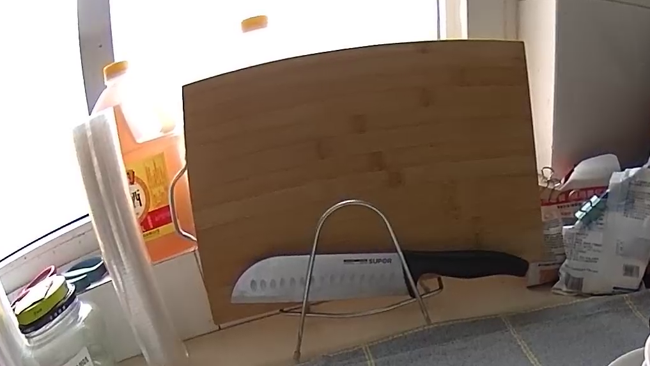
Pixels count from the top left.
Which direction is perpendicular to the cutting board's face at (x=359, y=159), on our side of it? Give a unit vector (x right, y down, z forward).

[-0.02, -0.08, -1.00]

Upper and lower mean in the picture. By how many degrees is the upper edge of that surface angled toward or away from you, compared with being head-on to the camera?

7 deg away from me

